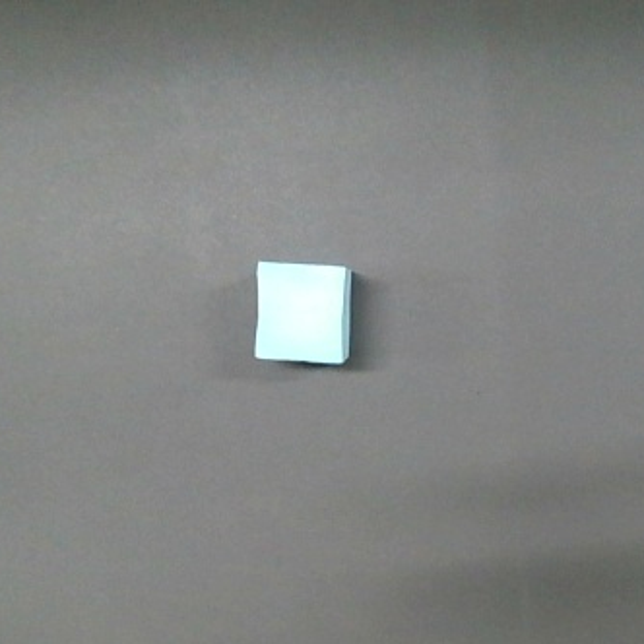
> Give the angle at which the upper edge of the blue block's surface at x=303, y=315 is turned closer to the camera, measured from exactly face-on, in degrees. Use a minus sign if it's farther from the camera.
1
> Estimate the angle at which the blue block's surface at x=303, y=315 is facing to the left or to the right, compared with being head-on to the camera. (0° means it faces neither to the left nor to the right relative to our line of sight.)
8 degrees to the left
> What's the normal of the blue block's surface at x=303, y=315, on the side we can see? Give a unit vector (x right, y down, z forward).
x=-0.11, y=0.02, z=-0.99
